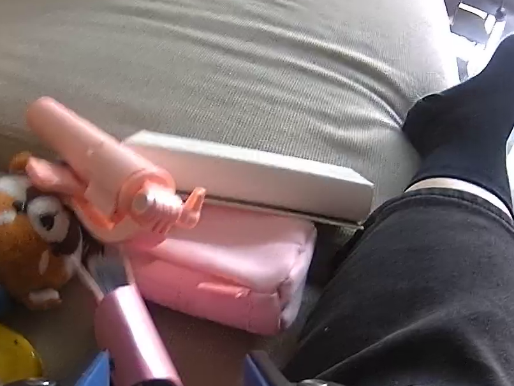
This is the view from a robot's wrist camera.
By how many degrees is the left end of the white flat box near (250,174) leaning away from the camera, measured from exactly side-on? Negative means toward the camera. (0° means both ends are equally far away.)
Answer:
3
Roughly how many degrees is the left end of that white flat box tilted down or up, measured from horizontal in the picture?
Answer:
Up by 13 degrees
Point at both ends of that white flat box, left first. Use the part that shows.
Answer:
(123,147) and (376,205)
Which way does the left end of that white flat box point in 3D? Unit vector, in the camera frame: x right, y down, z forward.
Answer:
x=-0.97, y=-0.23, z=0.02
